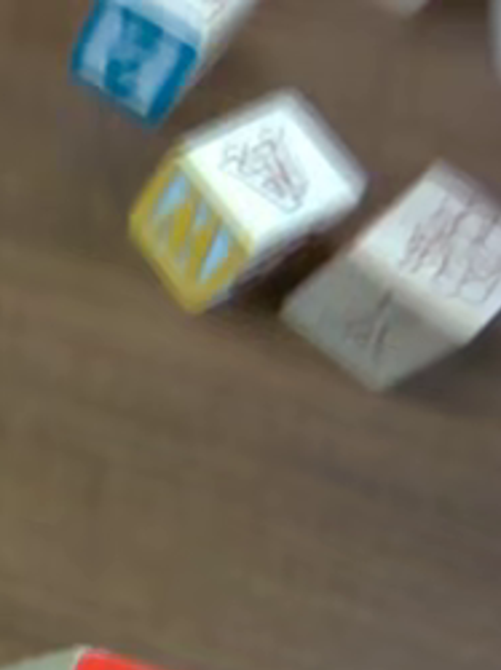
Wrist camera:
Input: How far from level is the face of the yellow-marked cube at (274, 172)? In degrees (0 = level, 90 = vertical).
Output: 1 degree.
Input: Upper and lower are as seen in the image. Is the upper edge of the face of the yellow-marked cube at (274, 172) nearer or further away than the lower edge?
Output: Further away.
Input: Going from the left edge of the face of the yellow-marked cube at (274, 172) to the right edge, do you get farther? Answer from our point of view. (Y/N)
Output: Y
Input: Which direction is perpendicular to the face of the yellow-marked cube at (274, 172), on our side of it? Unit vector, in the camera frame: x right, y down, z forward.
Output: x=0.46, y=-0.40, z=-0.79
